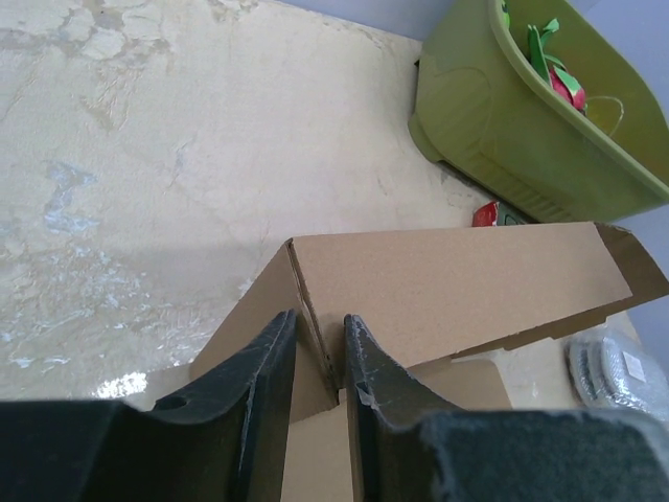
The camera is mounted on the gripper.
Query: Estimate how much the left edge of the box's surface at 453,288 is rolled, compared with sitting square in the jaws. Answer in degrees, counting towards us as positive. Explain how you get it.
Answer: Normal (right, down, forward): [0.47, -0.46, -0.76]
Line between the fingertips: [1.00, 0.00, 0.00]
Result: 28
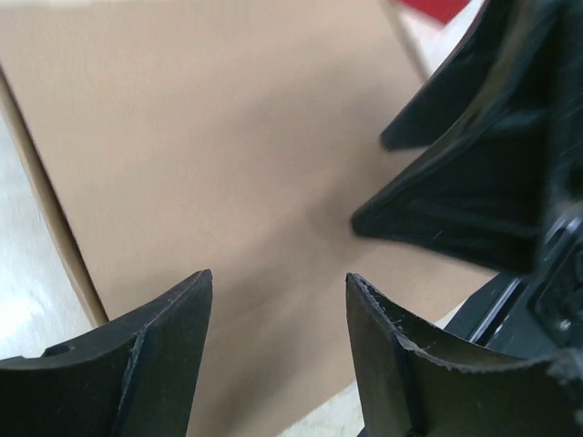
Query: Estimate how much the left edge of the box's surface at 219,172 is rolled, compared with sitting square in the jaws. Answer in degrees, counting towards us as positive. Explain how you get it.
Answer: Normal (right, down, forward): [0.37, -0.24, -0.90]
Line between the fingertips: [1.00, 0.00, 0.00]
Result: 22
